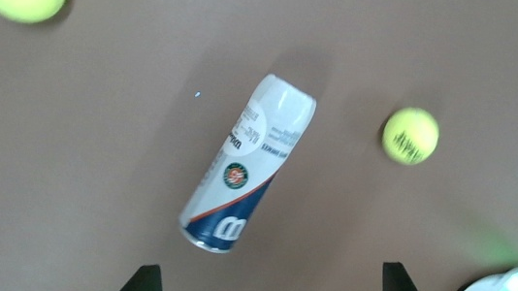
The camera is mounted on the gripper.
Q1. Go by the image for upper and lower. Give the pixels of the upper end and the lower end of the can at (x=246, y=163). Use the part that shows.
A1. (x=292, y=85) and (x=198, y=246)

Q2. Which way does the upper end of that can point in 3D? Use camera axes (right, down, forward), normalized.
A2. (0.50, -0.85, -0.18)

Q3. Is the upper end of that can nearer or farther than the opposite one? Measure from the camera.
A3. Nearer.

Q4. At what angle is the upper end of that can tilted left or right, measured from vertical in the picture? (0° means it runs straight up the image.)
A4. Right by 30 degrees.

